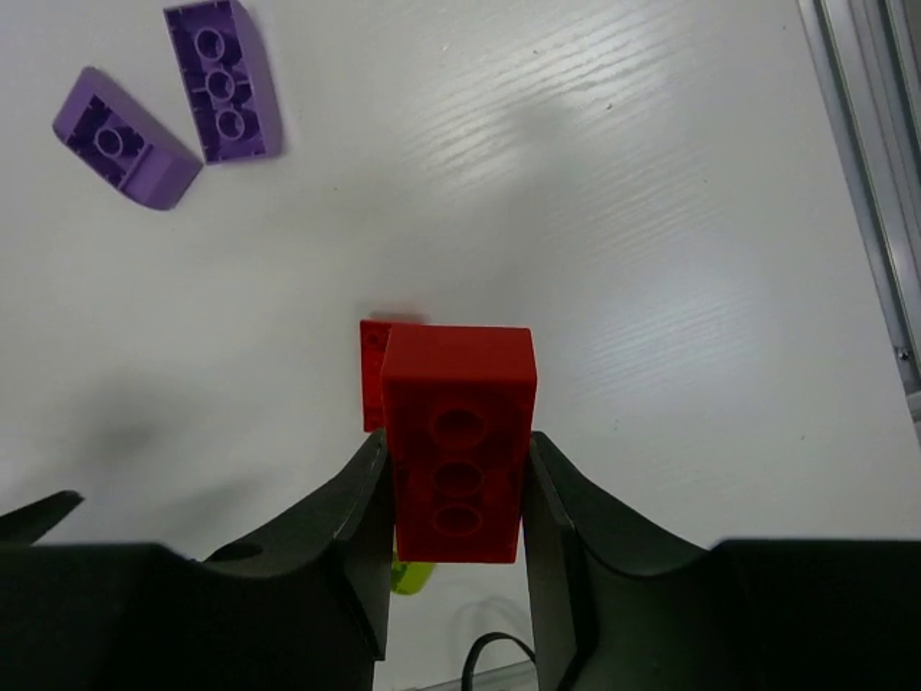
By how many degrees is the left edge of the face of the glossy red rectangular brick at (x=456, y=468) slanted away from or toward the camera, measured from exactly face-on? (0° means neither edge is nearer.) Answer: Toward the camera by 1 degree.
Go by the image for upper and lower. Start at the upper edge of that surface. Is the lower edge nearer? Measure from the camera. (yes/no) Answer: No.
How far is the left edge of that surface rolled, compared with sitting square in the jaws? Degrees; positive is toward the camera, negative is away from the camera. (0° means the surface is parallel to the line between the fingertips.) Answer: 1
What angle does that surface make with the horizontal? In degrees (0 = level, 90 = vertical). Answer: 14 degrees.
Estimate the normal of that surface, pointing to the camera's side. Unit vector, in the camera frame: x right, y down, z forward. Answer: x=0.01, y=0.55, z=-0.83
